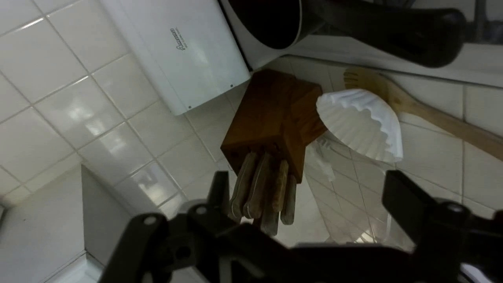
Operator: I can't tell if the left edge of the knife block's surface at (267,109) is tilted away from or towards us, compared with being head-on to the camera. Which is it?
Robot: away
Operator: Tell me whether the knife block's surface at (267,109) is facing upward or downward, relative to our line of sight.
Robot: up
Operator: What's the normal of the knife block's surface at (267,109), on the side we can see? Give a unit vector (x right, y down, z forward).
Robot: x=-0.36, y=-0.75, z=-0.56
